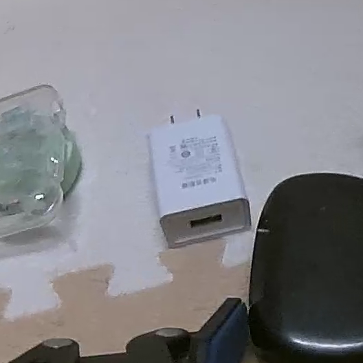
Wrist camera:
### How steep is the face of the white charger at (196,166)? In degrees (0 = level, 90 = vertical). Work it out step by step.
Normal (right, down, forward): x=-0.16, y=-0.61, z=-0.78
Up: x=-0.15, y=-0.64, z=-0.76
Result: 2°.

